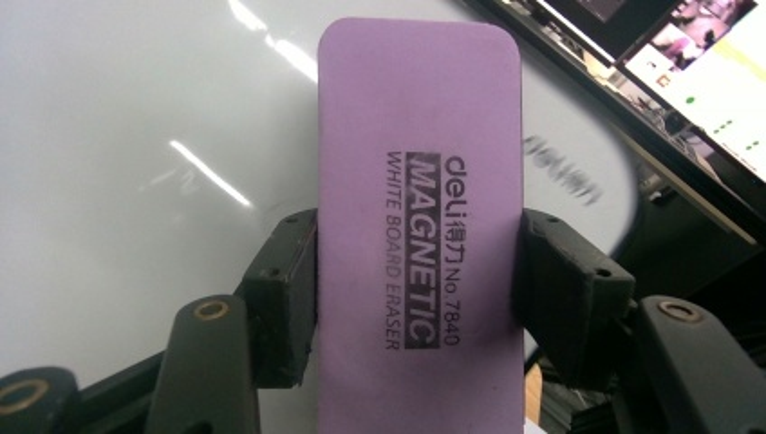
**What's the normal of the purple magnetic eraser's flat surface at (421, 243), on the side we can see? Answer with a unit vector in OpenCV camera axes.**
(0.04, 0.04, -1.00)

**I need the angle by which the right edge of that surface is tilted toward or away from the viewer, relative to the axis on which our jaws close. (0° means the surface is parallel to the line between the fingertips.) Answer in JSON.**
{"direction": "away", "degrees": 2}

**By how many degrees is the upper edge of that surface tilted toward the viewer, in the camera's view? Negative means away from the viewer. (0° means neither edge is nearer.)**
6

